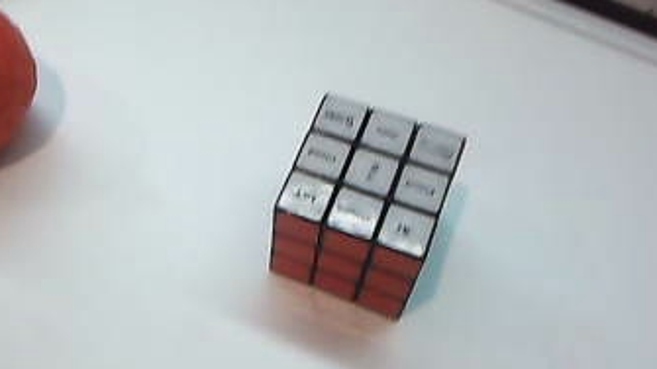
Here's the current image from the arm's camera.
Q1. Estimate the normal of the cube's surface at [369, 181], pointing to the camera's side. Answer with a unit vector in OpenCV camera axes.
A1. (0.09, -0.50, -0.86)

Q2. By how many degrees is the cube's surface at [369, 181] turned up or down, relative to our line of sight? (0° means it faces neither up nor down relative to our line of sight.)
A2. 31° up

